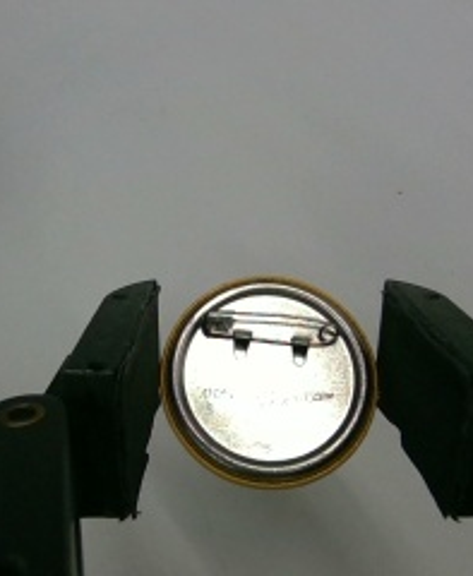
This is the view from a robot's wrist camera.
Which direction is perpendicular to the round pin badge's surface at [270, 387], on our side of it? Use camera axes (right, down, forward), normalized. (0.01, -0.40, -0.92)
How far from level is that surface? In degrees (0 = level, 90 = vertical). 5 deg
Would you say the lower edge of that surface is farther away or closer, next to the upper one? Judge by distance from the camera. closer
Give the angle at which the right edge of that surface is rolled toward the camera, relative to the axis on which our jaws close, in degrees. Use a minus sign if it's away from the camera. 1
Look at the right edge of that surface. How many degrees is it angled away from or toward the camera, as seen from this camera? away by 4 deg
